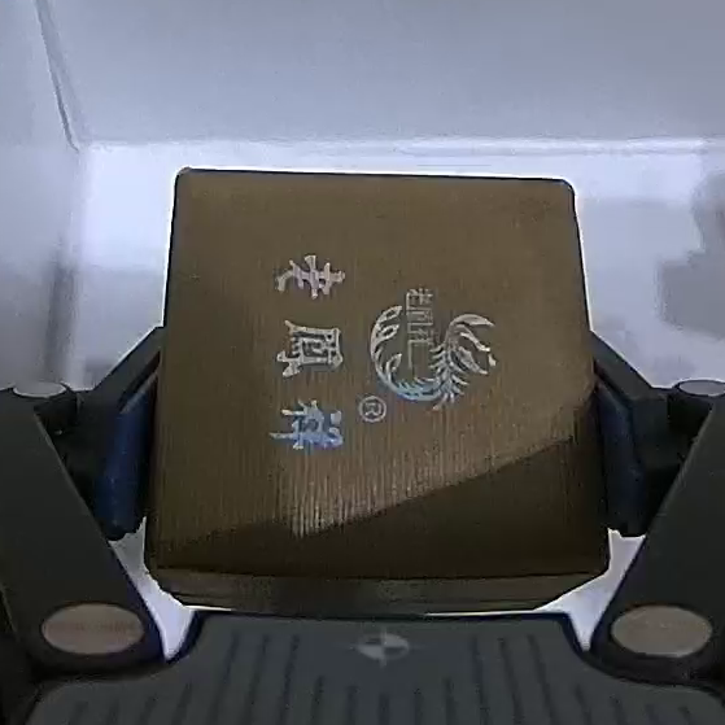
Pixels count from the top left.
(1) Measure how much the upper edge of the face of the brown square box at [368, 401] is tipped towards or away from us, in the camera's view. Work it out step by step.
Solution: Normal (right, down, forward): (0.04, -0.20, -0.98)
Result: 9° away
